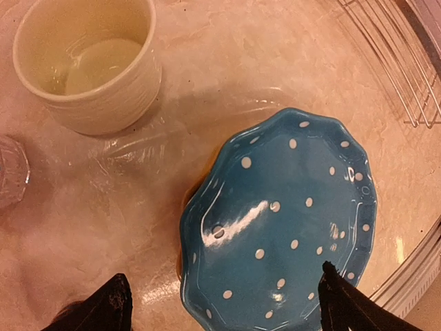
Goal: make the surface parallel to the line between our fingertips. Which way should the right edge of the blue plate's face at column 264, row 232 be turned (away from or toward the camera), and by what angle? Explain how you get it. Normal (right, down, forward): [0.41, 0.01, -0.91]
Line between the fingertips: [1.00, -0.02, -0.01]
Result: Turn it toward the camera by 25°
